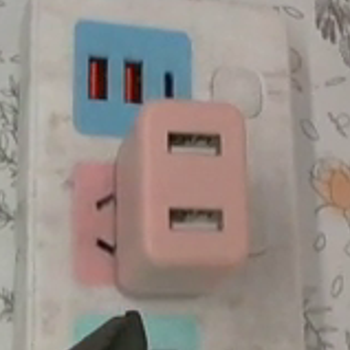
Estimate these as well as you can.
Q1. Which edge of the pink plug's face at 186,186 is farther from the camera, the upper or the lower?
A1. The upper edge.

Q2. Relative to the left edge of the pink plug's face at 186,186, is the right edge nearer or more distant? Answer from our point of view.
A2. More distant.

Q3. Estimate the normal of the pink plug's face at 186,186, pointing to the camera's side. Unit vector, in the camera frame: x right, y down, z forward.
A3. x=0.22, y=-0.27, z=-0.94

